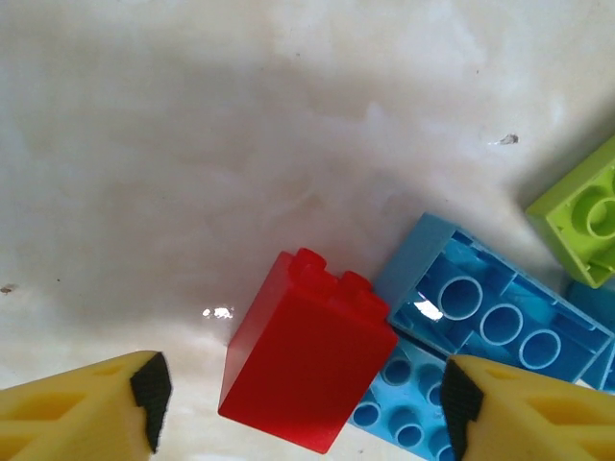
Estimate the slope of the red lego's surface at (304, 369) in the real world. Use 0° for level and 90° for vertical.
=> 2 deg.
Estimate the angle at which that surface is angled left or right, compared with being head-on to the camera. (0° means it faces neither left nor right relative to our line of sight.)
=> 6 deg right.
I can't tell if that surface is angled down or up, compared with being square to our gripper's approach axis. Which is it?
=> Up.
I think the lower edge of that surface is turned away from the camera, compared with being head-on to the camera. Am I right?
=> Yes.
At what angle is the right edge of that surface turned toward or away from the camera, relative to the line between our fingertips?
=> 5 deg away from the camera.
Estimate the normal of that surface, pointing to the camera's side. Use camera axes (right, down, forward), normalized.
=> (0.09, 0.24, -0.97)
